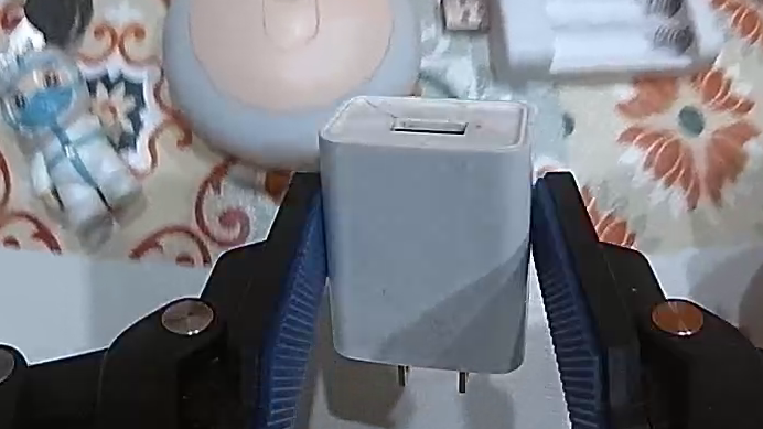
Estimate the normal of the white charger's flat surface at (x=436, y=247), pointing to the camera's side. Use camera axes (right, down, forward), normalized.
(-0.15, 0.27, -0.95)

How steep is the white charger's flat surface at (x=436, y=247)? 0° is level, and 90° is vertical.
30°

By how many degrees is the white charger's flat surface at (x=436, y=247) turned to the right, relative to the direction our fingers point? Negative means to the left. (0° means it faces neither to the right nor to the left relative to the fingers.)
-5

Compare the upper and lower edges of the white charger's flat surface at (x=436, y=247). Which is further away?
lower

